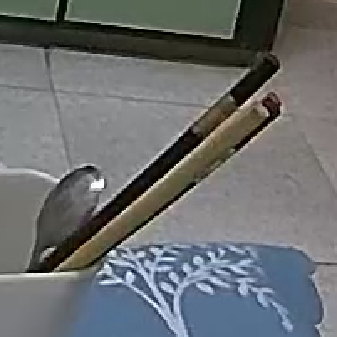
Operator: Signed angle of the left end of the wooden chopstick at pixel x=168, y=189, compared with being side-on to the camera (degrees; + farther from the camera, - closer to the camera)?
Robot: 29
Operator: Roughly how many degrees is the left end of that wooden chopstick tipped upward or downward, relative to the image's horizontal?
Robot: 39 degrees down.
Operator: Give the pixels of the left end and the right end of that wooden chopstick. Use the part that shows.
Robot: x=55, y=279 and x=277, y=96
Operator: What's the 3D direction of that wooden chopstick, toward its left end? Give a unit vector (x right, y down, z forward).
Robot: (-0.69, 0.56, 0.46)
